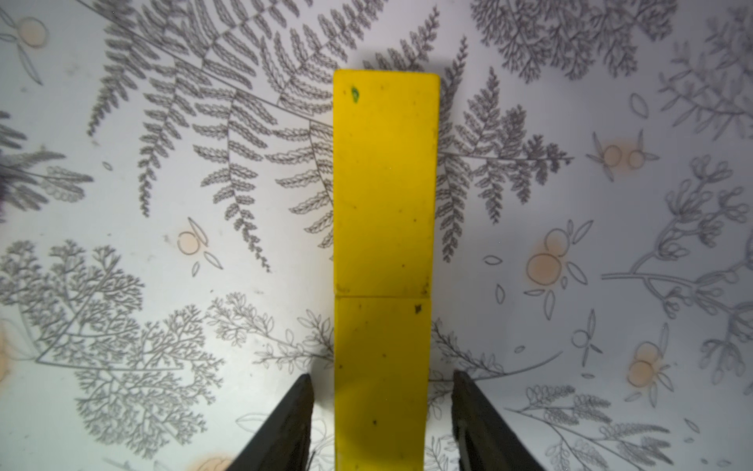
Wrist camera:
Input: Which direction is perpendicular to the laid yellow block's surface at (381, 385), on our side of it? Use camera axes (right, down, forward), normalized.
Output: (0.03, 0.12, -0.99)
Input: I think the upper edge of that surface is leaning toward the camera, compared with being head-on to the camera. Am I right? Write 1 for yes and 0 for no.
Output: 1
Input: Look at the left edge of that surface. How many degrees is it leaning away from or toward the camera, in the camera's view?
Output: toward by 3 deg
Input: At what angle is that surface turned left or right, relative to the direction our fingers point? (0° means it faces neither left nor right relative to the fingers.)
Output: right by 3 deg
